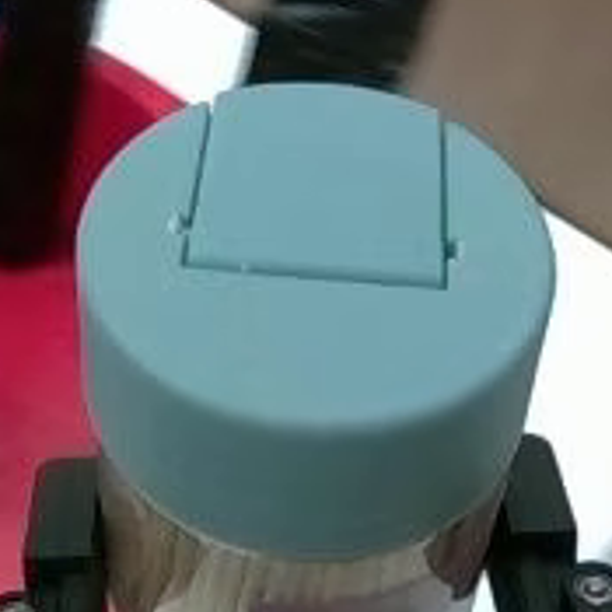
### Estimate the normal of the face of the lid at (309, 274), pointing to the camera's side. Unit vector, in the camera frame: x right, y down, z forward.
(0.05, -0.62, -0.78)

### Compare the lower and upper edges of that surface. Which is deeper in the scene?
Upper

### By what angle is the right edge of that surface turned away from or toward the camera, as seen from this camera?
4° away

